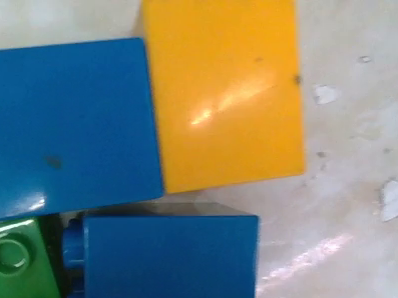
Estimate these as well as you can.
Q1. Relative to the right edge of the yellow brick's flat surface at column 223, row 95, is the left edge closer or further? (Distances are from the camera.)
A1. closer

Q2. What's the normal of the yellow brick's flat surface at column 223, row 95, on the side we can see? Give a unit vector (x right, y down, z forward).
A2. (0.24, -0.04, -0.97)

